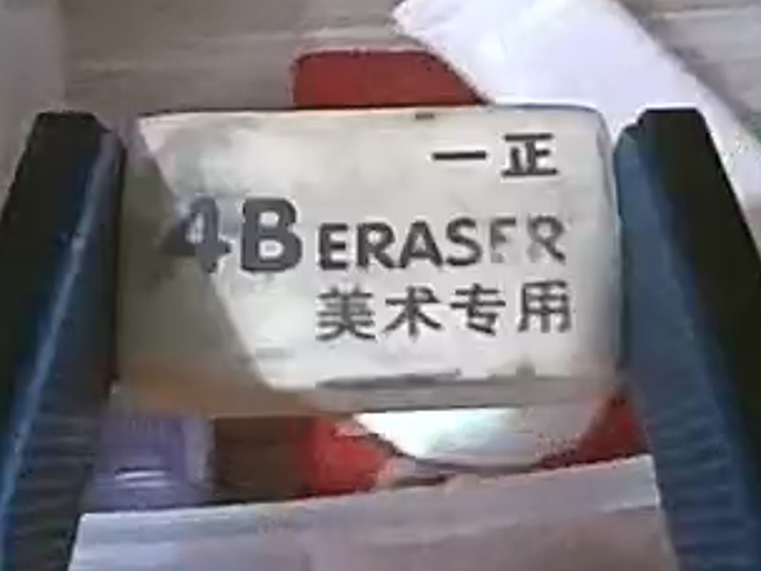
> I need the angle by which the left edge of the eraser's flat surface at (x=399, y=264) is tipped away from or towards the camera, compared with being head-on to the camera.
towards by 3 deg
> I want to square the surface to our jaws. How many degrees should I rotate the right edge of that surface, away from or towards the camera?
turn it towards the camera by 2 deg
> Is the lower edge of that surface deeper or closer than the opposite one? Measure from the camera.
closer
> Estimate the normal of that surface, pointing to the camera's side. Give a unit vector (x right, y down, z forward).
(0.05, -0.26, -0.97)
